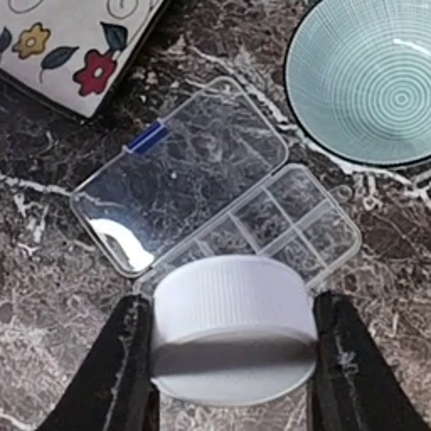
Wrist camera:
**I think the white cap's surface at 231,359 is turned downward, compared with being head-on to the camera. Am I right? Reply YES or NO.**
YES

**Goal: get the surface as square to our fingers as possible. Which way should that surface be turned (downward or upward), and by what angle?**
0°

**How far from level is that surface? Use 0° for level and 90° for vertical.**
60°

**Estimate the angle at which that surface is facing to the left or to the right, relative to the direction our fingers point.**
To the right by 5°

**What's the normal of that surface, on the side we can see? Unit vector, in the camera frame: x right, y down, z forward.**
x=0.06, y=0.69, z=-0.72

